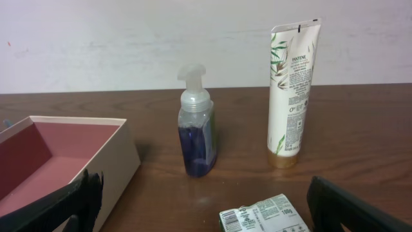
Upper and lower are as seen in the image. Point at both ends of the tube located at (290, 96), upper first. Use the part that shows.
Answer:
(297, 20) and (282, 168)
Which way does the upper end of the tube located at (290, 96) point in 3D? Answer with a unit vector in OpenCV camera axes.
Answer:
(-0.08, -0.89, -0.45)
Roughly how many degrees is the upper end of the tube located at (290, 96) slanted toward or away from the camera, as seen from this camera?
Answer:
25 degrees toward
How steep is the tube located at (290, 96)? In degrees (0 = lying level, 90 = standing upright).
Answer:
86 degrees
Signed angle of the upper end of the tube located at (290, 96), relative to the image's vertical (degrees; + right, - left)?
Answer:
6
